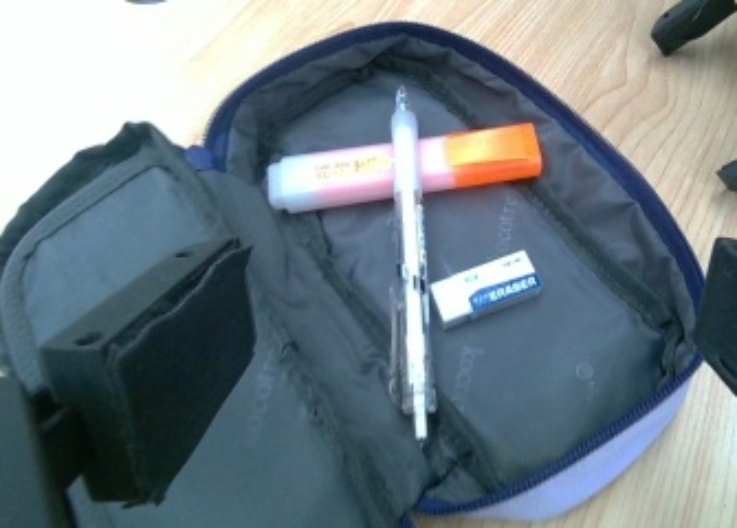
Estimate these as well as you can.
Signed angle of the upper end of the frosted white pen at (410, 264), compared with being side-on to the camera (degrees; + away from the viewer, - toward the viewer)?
21
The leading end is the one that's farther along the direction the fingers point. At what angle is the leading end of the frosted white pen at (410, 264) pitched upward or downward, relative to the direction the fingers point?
54 deg upward
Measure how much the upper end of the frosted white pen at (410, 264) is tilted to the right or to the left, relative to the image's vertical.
2 deg to the left
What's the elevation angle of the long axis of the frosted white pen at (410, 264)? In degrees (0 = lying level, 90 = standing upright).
9 deg
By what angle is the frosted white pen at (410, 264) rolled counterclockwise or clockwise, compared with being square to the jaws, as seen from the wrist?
4 deg counterclockwise
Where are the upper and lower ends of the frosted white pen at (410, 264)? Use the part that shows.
(404, 89) and (416, 439)
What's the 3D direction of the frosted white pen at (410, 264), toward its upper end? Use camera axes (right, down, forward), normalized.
(-0.01, -0.95, 0.32)
